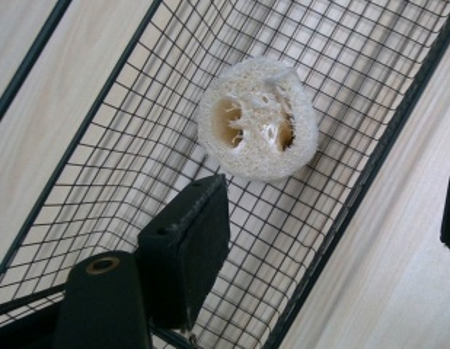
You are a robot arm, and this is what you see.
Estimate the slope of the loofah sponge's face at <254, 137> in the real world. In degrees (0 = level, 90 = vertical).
16°

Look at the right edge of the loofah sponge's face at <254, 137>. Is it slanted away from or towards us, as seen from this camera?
towards

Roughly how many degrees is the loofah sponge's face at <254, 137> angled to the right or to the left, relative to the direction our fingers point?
9° left

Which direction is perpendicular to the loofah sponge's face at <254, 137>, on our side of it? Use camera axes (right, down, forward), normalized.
[-0.40, 0.21, -0.89]

